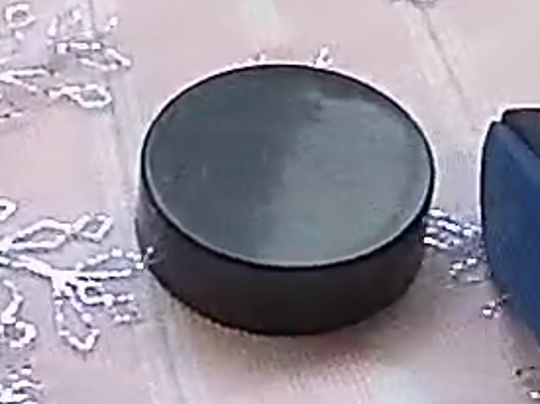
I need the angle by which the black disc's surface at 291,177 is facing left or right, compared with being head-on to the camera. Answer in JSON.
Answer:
{"direction": "right", "degrees": 4}
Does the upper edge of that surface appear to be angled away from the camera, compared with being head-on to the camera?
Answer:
Yep.
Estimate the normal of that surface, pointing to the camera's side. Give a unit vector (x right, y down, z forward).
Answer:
[0.04, -0.65, -0.76]
